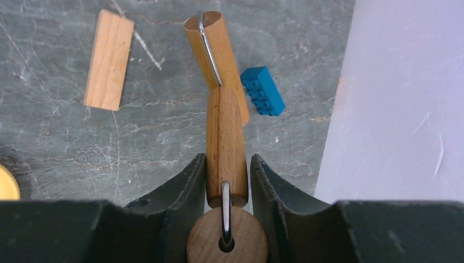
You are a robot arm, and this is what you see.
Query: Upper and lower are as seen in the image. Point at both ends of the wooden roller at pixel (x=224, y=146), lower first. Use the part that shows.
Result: (x=227, y=207) and (x=222, y=86)
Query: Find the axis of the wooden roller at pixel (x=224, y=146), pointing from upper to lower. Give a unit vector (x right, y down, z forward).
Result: x=0.05, y=0.78, z=-0.63
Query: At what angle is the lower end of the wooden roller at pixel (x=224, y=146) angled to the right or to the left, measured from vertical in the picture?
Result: 2 degrees right
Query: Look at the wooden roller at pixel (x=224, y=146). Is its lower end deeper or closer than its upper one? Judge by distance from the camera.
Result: closer
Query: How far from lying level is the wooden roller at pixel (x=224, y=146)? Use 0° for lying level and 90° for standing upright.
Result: 38 degrees
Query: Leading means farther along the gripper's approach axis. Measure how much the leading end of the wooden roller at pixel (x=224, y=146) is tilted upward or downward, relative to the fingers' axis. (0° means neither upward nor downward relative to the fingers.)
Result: 1 degree up
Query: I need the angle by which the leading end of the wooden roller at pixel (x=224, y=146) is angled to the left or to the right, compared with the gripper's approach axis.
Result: 3 degrees left
